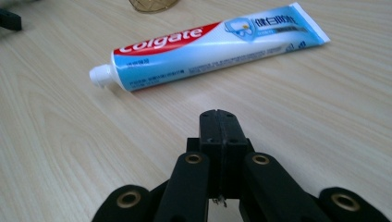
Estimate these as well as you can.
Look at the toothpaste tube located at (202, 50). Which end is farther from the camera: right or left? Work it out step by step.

Ends: left (91, 81); right (328, 16)
Axis, right to left (right, down, forward): [-0.95, 0.29, -0.09]
Result: right

